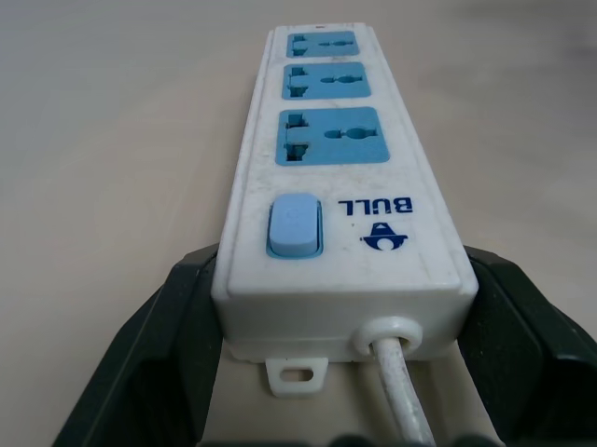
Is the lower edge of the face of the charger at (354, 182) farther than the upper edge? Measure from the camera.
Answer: No.
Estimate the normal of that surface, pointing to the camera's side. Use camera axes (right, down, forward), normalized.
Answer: (-0.05, -0.70, -0.71)
